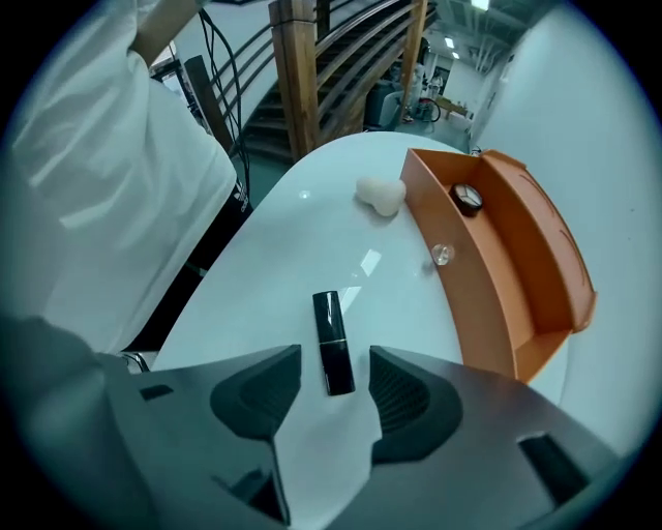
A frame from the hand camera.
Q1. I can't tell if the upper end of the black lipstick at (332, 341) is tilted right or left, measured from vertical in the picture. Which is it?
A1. Left.

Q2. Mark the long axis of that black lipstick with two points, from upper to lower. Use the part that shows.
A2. (325, 292) and (341, 394)

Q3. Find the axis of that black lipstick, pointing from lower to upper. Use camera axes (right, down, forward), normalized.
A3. (-0.14, -0.92, 0.37)

